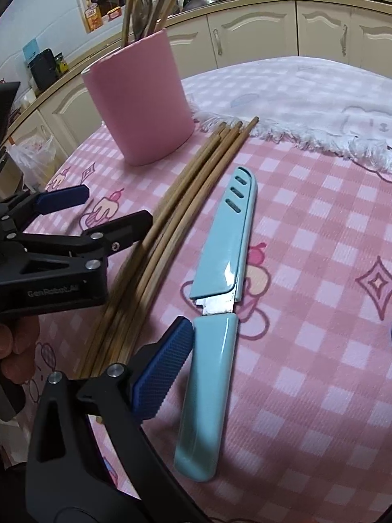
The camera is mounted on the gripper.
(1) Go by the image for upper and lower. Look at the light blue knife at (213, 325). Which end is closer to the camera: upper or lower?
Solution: The lower end
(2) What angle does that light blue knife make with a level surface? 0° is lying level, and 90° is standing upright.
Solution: 2°
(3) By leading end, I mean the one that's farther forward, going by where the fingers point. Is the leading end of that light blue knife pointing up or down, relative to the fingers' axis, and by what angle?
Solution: Up by 45°
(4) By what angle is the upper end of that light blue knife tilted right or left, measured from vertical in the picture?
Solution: Right by 8°
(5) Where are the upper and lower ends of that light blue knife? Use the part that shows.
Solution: (246, 167) and (202, 482)
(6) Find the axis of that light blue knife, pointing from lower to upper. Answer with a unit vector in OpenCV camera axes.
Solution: (0.23, -0.89, 0.39)
